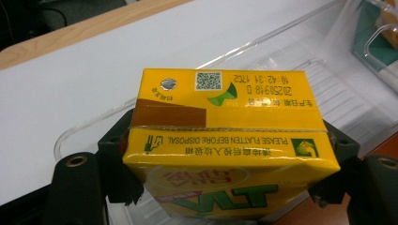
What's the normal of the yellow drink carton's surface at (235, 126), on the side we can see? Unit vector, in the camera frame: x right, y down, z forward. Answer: x=-0.01, y=-0.52, z=-0.86
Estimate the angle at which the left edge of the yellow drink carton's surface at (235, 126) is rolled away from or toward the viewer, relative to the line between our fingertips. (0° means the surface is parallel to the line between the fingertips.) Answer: away by 1 degree
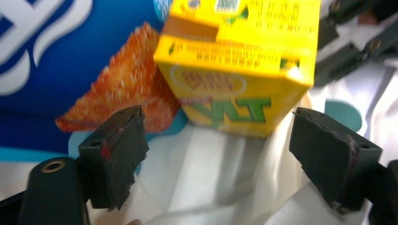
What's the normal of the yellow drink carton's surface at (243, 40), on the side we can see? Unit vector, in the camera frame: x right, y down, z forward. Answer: x=-0.15, y=-0.26, z=-0.95
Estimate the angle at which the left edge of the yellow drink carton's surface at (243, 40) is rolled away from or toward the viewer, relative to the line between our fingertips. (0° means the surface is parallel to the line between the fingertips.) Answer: away by 8 degrees
